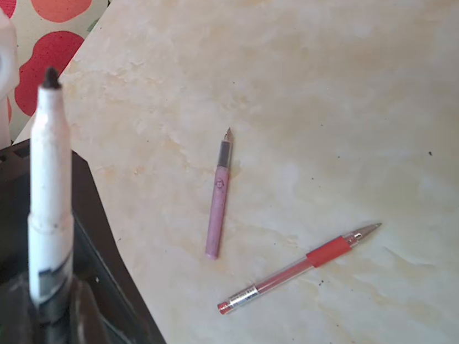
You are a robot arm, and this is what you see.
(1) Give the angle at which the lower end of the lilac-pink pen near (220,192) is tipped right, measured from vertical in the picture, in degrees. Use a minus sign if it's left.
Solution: -8
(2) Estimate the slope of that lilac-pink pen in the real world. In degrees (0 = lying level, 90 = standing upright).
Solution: 1°
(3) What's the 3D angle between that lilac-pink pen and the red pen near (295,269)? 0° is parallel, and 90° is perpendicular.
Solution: 52°
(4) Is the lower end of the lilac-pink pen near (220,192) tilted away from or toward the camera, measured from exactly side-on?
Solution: toward
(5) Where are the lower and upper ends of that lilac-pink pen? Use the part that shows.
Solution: (211,258) and (228,128)
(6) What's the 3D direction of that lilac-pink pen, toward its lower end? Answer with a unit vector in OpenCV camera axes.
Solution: x=-0.16, y=0.94, z=-0.29
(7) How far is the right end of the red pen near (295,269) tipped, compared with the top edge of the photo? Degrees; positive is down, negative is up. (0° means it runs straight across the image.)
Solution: -28
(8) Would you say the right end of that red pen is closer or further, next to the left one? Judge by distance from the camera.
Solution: closer
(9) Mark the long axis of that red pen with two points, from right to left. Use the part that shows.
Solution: (381,224) and (218,309)
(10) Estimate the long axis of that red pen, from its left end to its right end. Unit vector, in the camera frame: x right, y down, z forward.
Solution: x=0.80, y=-0.58, z=-0.17
